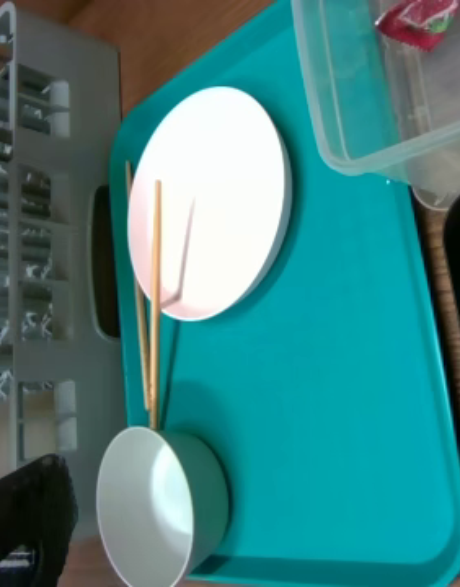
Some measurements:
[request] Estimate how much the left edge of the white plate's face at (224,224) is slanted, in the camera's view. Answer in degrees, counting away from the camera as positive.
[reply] 48
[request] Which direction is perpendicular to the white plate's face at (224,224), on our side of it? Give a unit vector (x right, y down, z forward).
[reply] [-0.73, -0.07, -0.68]
